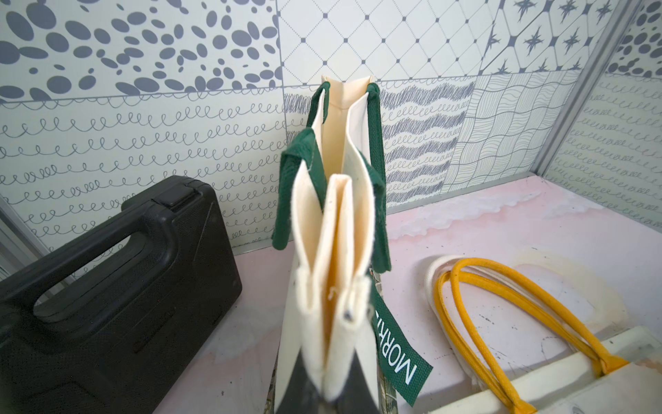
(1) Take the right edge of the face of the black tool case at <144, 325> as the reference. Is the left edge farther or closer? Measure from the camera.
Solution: Closer.
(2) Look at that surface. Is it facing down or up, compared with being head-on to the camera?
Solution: Down.
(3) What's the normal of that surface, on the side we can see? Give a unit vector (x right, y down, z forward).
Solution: [0.94, 0.23, -0.27]
